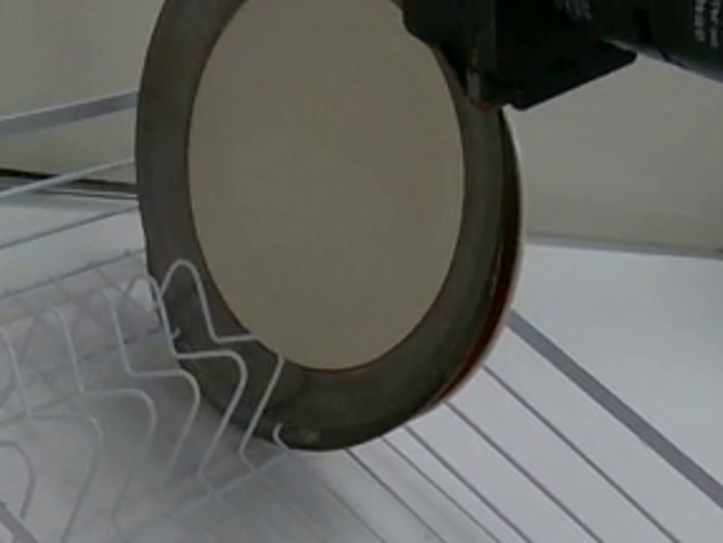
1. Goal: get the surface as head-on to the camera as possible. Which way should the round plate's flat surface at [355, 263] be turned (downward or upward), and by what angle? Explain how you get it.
Normal (right, down, forward): [-0.54, 0.11, -0.84]
Result: turn it up by 7°
